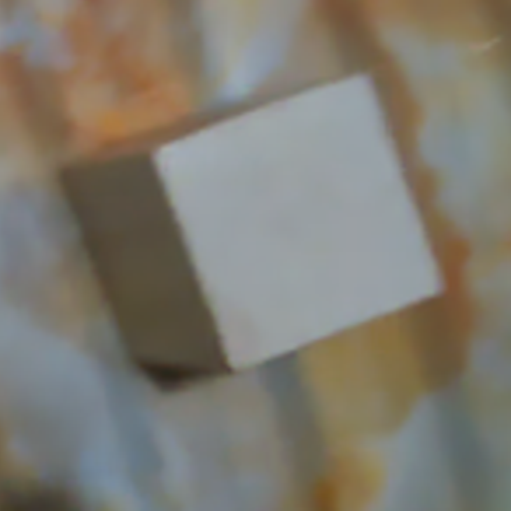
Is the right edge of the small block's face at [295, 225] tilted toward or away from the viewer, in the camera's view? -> Away
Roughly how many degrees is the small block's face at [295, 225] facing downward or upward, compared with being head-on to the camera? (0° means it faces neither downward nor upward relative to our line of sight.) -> 1° up
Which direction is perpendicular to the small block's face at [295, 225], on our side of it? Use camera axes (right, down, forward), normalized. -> x=0.46, y=0.00, z=-0.89
